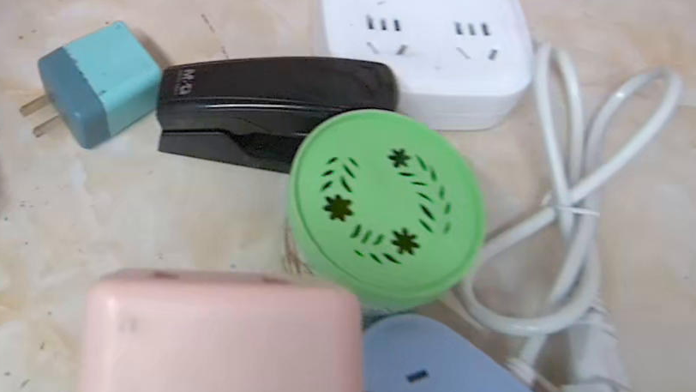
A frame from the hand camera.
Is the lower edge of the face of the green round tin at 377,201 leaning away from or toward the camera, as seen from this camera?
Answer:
toward
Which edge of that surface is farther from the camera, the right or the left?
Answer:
right
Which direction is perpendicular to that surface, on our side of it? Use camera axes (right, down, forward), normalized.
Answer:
(0.25, -0.42, -0.88)
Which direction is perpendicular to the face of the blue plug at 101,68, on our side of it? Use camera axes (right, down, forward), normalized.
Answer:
(0.22, -0.48, -0.85)
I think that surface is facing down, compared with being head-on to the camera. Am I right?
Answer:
no
